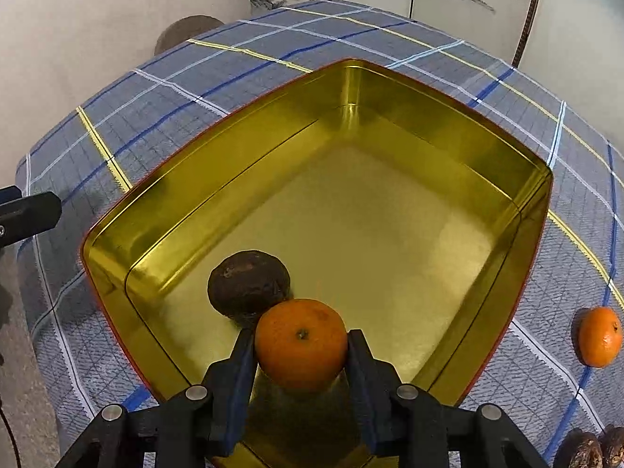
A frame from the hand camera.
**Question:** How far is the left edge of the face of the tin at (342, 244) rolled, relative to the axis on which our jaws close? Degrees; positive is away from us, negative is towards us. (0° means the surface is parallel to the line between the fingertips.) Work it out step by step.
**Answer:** Normal (right, down, forward): (-0.02, -0.51, -0.86)
Line between the fingertips: (1.00, 0.01, 0.05)
Result: 4

